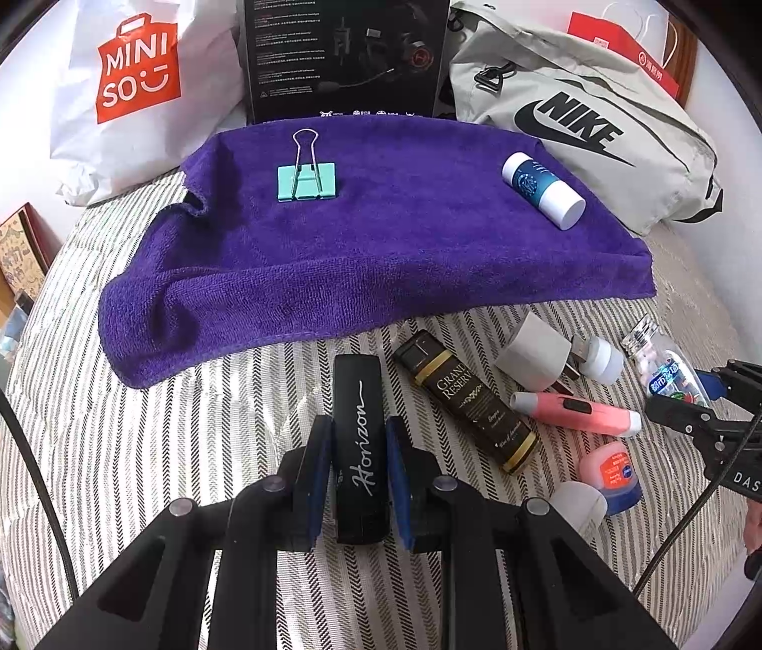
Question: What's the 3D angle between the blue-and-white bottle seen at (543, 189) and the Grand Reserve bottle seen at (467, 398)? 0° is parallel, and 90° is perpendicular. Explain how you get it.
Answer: Ends: right (578, 221); left (506, 159)
Axis, left to right (right, down, forward): x=0.47, y=0.77, z=-0.42
Other ends: right (527, 459); left (405, 339)
Other axis, left to right: x=0.68, y=0.64, z=-0.36
Result: 15°

